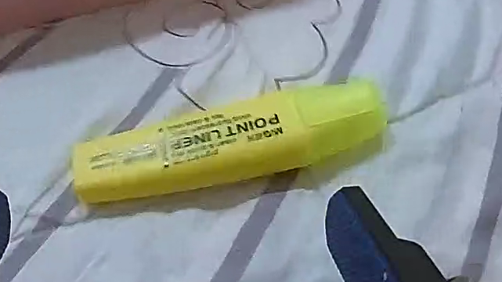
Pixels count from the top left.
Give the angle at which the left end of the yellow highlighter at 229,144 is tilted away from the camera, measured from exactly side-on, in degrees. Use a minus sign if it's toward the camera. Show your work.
Ends: left 72,178; right 383,103
Axis, right to left (right, down, forward): [-0.97, 0.23, -0.04]
Result: 0
